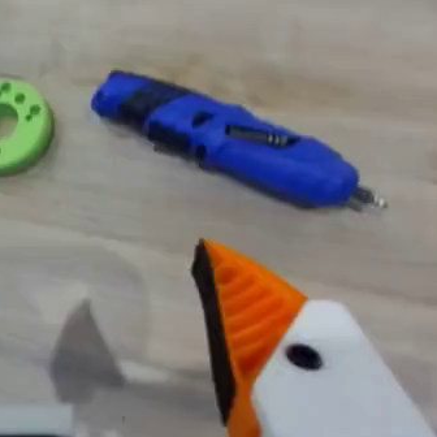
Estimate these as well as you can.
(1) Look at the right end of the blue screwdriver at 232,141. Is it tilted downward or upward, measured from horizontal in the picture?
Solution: Downward
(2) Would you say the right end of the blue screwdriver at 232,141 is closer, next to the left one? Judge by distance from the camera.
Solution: Yes
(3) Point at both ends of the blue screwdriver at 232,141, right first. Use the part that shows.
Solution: 384,208 and 99,83
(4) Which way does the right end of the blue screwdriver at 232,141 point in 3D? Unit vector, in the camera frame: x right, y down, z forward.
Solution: (0.88, 0.47, -0.09)
